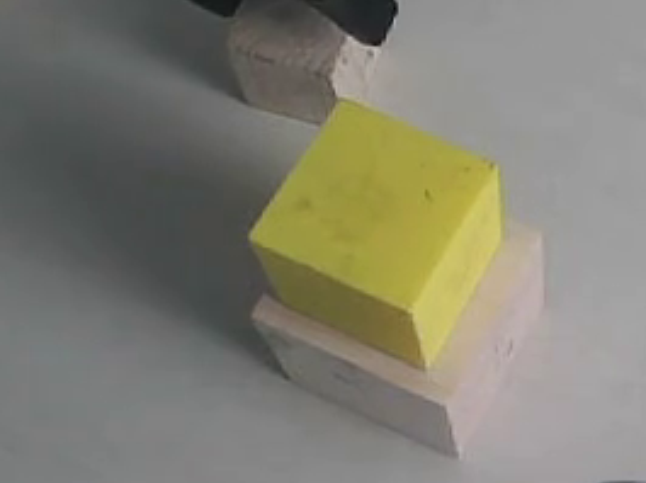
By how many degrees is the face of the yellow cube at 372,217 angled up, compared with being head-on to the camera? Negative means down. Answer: 26
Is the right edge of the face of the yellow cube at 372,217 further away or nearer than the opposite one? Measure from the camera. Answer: nearer
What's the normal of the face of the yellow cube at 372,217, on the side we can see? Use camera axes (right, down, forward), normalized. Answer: (-0.16, -0.41, -0.90)
